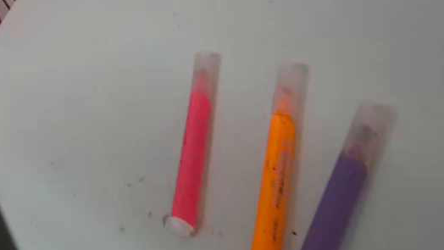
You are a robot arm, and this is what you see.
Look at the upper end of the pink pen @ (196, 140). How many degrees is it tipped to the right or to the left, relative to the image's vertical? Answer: 8° right
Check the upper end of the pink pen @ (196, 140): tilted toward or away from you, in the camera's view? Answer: away
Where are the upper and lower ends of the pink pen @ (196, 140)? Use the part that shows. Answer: (208, 51) and (182, 236)
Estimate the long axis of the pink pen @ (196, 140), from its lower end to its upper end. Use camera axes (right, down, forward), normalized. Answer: (0.18, -0.85, 0.49)
